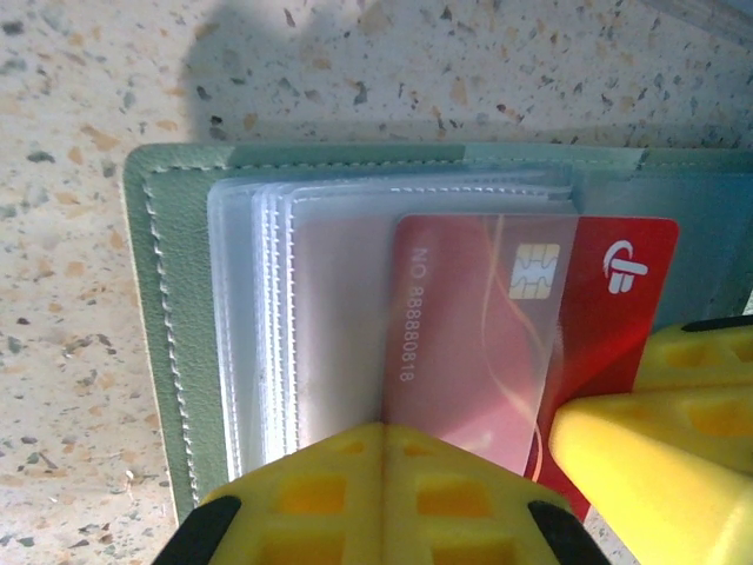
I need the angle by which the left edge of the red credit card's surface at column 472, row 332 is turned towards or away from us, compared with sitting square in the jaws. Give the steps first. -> Normal (right, down, forward): x=0.25, y=0.36, z=-0.90
Line between the fingertips: x=1.00, y=0.00, z=-0.02
Result: towards by 16 degrees
